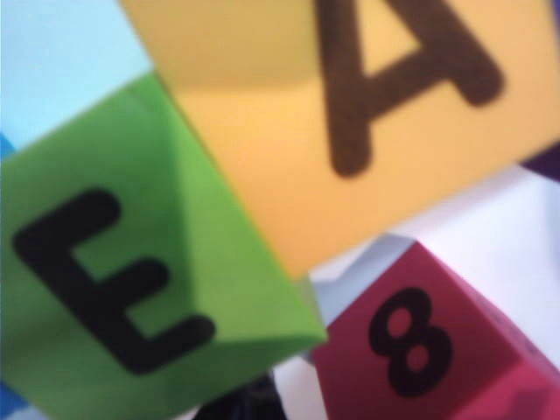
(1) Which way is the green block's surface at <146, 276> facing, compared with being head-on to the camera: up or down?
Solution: down
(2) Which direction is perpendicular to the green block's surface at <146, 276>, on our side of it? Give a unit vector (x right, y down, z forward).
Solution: (0.08, 0.38, -0.92)
